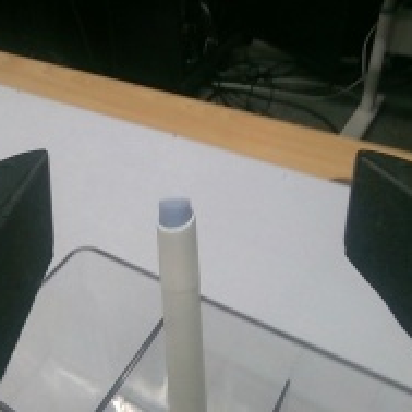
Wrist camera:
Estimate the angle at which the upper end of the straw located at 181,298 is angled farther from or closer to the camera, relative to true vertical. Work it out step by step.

Ends: upper 175,198; lower 188,411
Axis, lower to upper (right, down, forward): (-0.04, -0.96, -0.29)
Up: (0.01, -0.76, -0.65)
Result: 24 degrees farther

